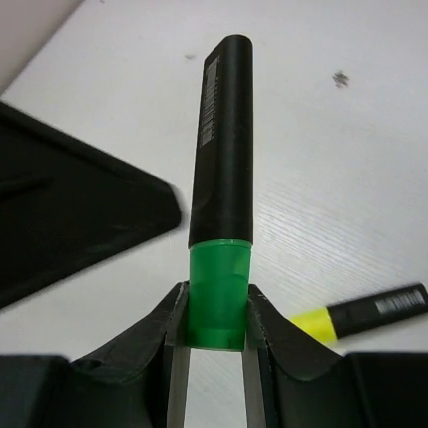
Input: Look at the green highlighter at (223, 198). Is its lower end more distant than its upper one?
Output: no
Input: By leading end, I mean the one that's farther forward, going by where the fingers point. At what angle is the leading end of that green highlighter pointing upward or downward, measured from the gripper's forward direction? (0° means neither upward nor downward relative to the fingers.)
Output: 26° upward
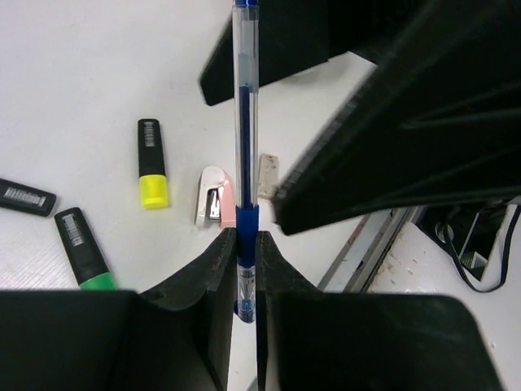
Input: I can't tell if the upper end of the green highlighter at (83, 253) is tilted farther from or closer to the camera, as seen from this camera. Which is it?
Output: farther from the camera
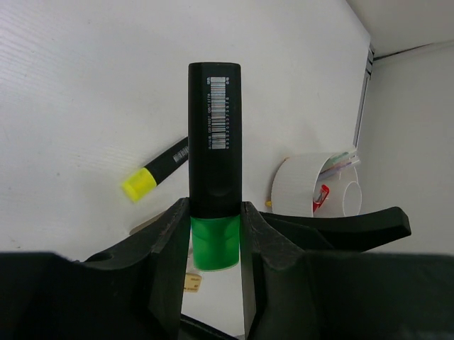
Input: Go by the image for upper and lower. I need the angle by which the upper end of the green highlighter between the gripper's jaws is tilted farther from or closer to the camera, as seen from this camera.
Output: 15° closer to the camera
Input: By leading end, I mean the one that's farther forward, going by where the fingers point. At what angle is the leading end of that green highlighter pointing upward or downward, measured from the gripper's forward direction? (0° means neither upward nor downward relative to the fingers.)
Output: 54° upward
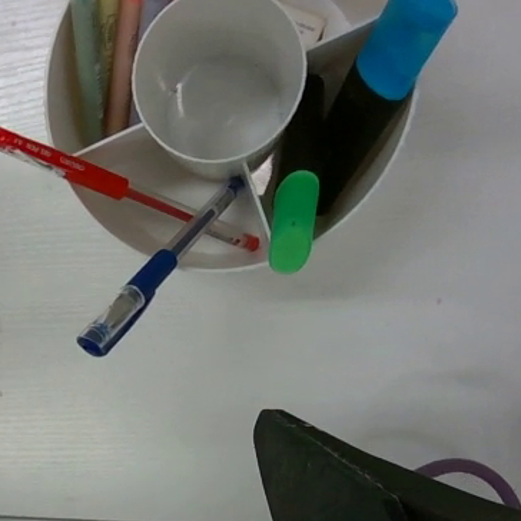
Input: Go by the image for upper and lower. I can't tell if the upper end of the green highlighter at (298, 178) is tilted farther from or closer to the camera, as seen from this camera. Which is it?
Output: farther from the camera
